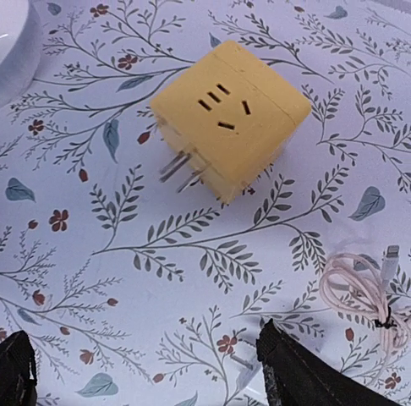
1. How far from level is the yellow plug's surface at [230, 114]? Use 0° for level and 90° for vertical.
1°
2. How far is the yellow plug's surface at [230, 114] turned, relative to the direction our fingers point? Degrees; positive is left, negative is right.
15
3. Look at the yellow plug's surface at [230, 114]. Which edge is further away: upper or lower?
the upper edge
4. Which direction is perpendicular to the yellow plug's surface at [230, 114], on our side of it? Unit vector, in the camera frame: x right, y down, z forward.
x=-0.01, y=-0.13, z=-0.99
